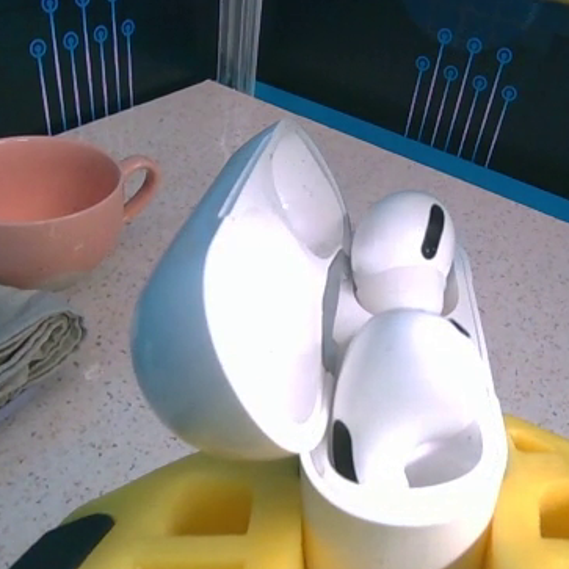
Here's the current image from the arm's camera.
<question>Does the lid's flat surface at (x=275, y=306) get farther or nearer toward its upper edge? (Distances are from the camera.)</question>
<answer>Farther.</answer>
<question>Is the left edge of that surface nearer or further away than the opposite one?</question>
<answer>Nearer.</answer>
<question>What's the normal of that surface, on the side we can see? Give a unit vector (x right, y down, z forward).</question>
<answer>x=0.84, y=-0.35, z=-0.41</answer>
